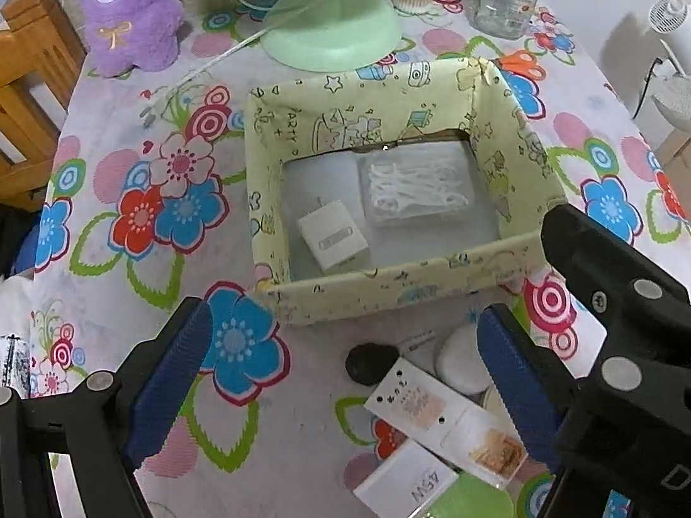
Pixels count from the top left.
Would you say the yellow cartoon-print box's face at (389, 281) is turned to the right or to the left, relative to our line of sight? Right.
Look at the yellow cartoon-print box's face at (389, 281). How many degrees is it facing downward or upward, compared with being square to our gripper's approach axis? Down by 43 deg.
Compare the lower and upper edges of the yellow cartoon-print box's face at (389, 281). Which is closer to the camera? Upper.
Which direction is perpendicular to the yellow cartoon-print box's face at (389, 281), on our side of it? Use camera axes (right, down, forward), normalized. x=0.16, y=0.91, z=-0.37
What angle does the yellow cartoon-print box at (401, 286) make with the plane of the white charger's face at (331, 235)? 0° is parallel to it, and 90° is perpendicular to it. 1 deg.
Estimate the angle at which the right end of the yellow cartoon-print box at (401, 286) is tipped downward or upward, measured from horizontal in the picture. Up by 11 deg.
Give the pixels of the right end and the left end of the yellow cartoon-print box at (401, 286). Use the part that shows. (544, 252) and (254, 311)
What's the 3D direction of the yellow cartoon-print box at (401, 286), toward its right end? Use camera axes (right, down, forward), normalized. x=0.98, y=-0.17, z=0.02
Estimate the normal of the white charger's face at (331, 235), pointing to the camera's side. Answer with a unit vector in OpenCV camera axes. x=-0.05, y=-0.33, z=-0.94
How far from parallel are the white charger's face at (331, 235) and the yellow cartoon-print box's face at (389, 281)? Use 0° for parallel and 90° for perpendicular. 88 deg.
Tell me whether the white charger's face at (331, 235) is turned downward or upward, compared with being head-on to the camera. Up.
